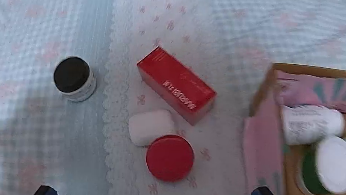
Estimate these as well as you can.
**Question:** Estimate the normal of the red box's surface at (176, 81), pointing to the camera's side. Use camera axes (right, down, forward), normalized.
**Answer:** x=-0.06, y=-0.42, z=-0.91

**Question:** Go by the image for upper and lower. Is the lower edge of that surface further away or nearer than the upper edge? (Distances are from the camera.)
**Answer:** nearer

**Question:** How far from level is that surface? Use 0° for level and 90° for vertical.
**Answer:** 3 deg

